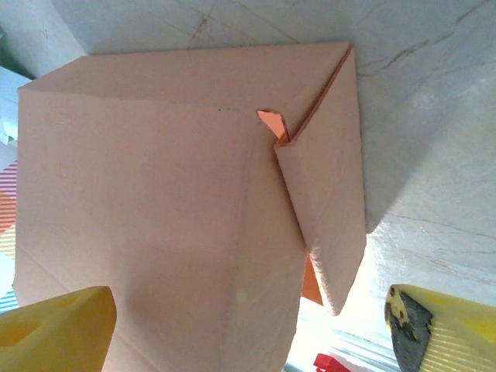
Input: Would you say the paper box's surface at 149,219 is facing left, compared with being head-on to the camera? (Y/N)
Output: Y
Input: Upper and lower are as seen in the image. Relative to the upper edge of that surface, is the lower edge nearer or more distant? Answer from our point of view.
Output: More distant.
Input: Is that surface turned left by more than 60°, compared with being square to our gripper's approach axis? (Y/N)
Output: N
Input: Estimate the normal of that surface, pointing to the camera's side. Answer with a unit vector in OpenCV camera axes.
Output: (-0.59, 0.07, -0.80)
